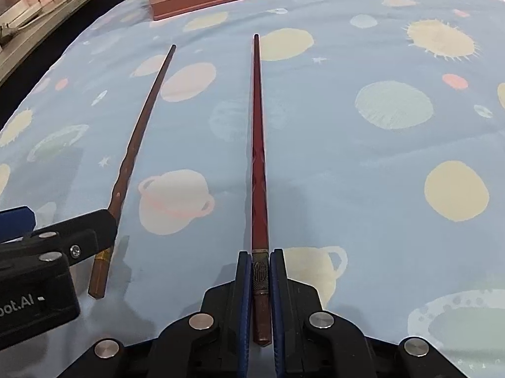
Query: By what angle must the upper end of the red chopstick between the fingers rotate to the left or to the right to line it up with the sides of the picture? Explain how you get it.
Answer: Ends: upper (255, 34); lower (262, 346)
Result: turn it 1 deg right
